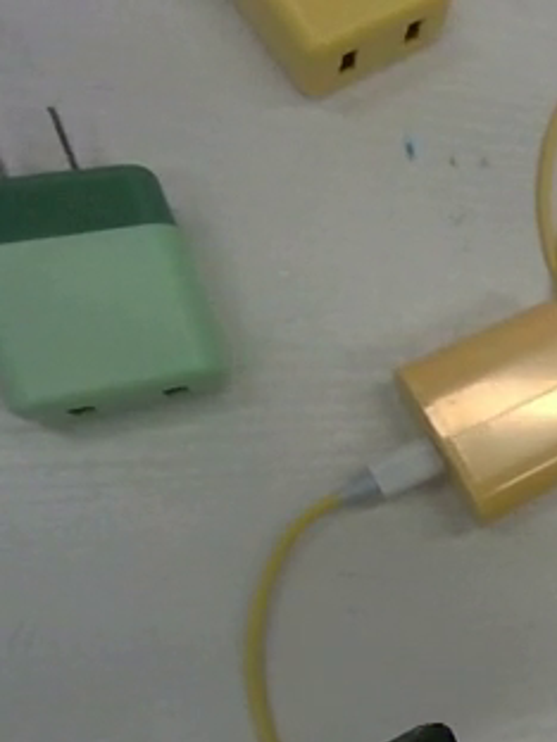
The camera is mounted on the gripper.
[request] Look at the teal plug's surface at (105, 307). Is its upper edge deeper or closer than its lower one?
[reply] Deeper.
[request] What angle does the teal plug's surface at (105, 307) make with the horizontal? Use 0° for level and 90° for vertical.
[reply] 4°.
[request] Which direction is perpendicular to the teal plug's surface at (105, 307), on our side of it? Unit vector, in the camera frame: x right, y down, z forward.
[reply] (-0.02, -0.10, -1.00)
